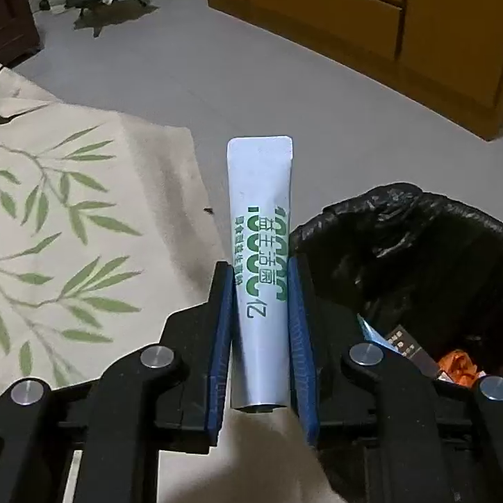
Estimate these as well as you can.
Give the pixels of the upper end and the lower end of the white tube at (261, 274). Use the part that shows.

(258, 137) and (263, 410)

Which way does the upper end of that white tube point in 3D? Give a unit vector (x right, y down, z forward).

[0.00, -0.88, 0.47]

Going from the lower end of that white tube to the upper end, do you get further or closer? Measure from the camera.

further

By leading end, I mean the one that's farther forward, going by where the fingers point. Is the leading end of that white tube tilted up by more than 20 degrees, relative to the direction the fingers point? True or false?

true

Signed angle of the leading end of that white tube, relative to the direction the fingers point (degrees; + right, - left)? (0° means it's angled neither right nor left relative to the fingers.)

-1

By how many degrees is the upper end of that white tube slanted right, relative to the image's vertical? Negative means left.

-1

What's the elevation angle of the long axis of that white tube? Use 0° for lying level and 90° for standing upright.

8 degrees

